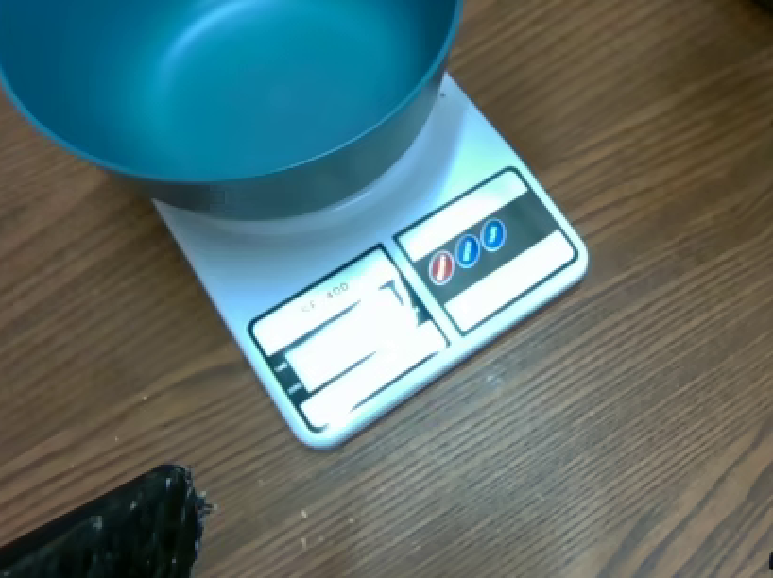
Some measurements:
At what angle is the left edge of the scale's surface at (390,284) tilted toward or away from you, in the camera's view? 3 degrees away from me
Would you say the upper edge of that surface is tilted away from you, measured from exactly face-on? Yes
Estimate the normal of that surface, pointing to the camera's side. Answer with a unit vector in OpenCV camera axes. (-0.06, -0.28, -0.96)
